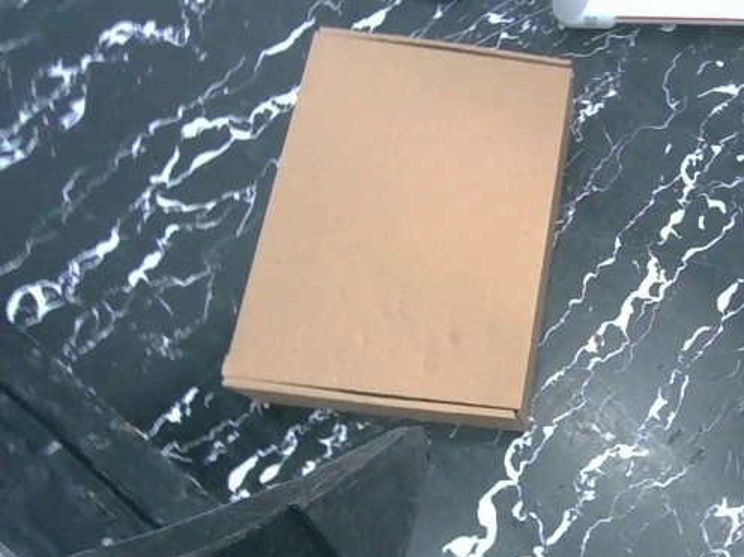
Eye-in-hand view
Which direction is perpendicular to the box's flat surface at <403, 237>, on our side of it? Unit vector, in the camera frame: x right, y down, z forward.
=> x=-0.28, y=-0.36, z=-0.89
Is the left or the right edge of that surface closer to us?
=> The right edge
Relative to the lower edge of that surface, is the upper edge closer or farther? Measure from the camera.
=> Farther
